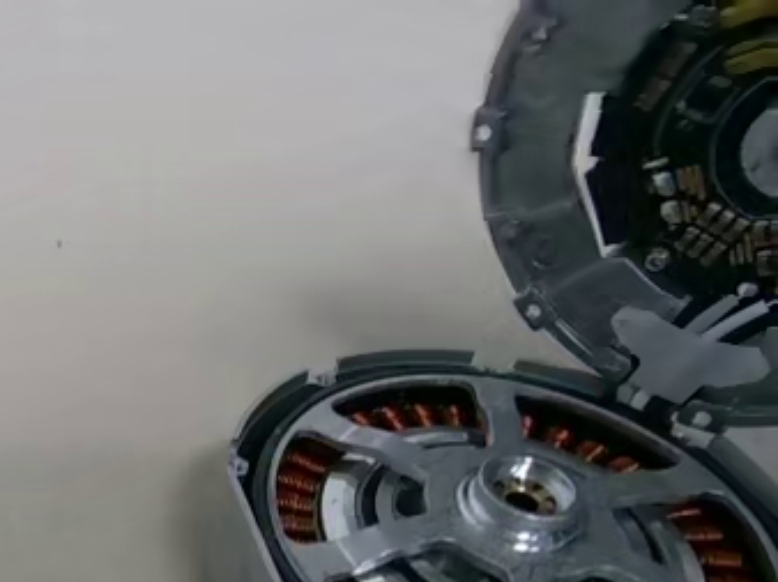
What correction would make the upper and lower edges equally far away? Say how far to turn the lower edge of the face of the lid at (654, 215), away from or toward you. turn it toward me by 5°
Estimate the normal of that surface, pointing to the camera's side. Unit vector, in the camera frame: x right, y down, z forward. x=-0.31, y=0.14, z=-0.94
